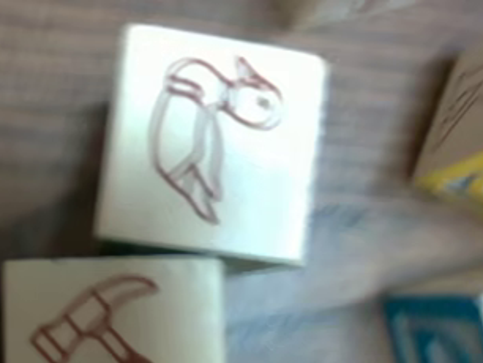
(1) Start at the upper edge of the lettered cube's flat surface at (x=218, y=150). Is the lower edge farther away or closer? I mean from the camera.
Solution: closer
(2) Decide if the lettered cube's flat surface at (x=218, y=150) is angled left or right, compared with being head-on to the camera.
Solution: right
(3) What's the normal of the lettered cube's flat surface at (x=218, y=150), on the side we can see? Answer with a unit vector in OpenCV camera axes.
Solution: [0.18, -0.25, -0.95]
